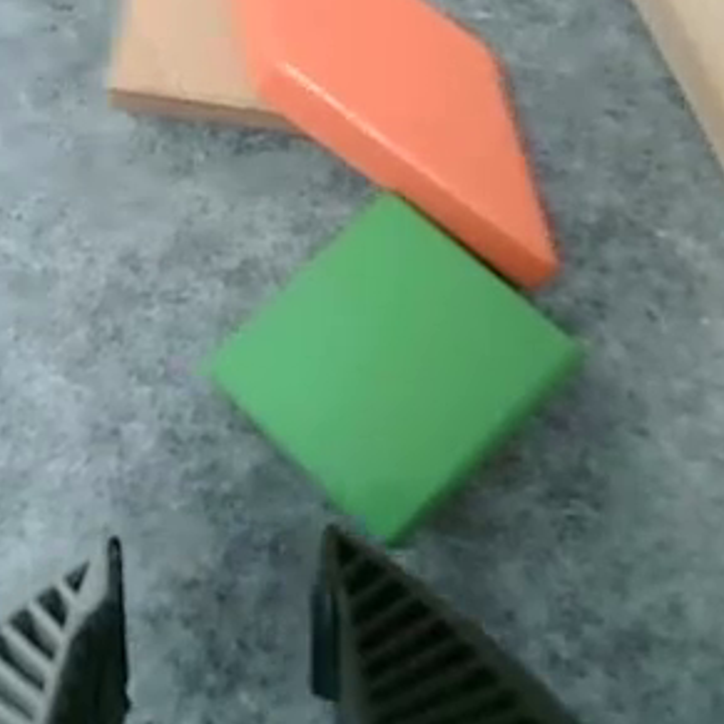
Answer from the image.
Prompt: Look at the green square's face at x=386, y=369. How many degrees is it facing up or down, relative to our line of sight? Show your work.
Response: Normal (right, down, forward): [-0.02, -0.23, -0.97]
Result: up by 13 degrees

